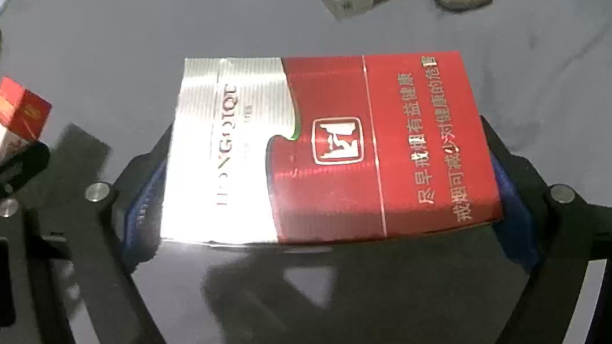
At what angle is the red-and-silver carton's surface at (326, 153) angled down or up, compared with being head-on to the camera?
up by 21 degrees
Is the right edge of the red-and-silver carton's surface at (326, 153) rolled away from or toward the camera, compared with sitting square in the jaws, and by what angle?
away by 1 degree
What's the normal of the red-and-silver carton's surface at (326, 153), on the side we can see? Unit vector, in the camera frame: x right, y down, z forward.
[-0.03, -0.31, -0.95]
